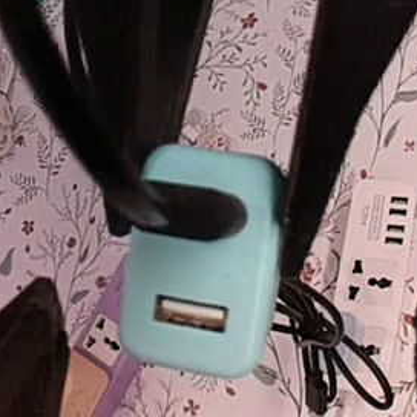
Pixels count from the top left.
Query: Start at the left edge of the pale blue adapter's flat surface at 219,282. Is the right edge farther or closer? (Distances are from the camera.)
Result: Closer.
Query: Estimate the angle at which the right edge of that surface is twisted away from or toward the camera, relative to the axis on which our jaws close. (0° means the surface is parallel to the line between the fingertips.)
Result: Toward by 6°.
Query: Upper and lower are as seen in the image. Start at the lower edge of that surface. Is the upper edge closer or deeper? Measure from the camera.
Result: Closer.
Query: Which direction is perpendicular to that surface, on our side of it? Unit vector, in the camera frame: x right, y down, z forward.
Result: (-0.16, 0.14, -0.98)
